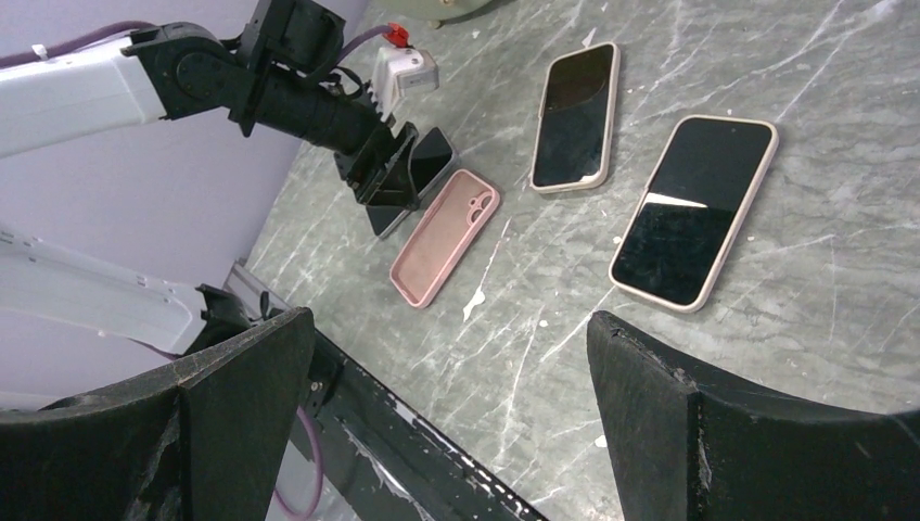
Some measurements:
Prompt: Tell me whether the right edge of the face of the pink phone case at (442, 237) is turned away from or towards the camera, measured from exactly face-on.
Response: towards the camera

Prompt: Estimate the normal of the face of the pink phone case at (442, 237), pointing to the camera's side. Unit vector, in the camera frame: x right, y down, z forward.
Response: [-0.62, -0.30, -0.72]

